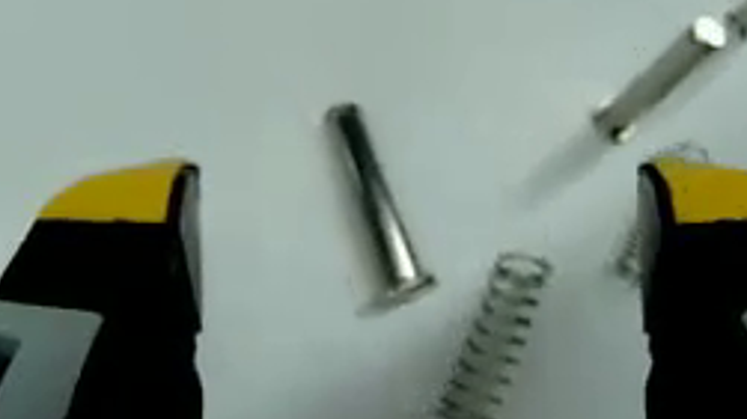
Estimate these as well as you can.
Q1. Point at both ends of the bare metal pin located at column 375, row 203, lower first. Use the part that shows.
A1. column 411, row 301 and column 342, row 105

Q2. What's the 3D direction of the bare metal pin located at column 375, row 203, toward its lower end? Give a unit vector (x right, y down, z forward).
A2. [0.31, 0.94, -0.14]

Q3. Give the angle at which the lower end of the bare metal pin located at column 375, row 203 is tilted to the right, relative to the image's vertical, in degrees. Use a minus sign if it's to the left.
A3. 20

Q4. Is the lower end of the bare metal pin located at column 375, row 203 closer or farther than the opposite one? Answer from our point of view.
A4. Closer

